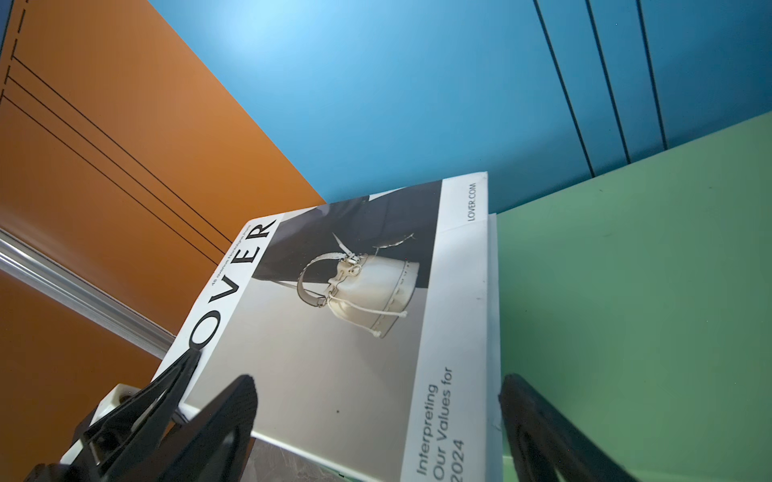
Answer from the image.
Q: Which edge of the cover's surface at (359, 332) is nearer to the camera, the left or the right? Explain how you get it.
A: Normal (right, down, forward): (-0.41, -0.61, -0.68)
Result: The right edge
